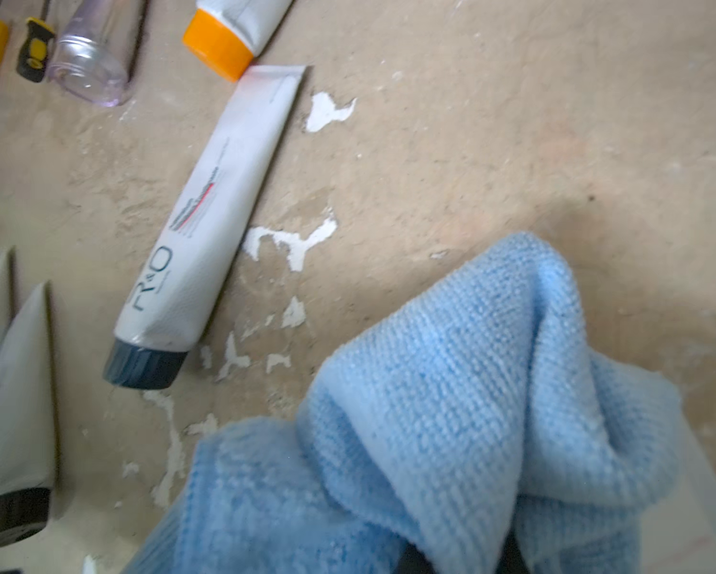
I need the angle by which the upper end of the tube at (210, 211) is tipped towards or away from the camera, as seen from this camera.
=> 8° away
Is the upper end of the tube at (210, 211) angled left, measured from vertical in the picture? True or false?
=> False
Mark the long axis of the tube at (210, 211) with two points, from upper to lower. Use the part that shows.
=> (282, 49) and (133, 388)
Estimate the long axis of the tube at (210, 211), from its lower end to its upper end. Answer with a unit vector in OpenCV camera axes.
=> x=0.33, y=-0.94, z=0.07
